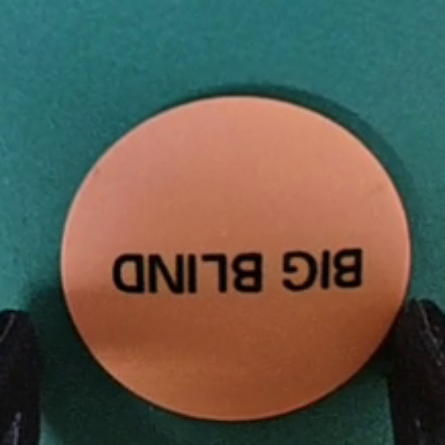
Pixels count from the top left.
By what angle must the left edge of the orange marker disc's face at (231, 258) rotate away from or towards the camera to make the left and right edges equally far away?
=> Turn it away from the camera by 2°
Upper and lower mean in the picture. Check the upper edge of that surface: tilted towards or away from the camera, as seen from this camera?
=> Towards
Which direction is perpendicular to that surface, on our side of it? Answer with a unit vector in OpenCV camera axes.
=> (0.03, 0.27, -0.96)
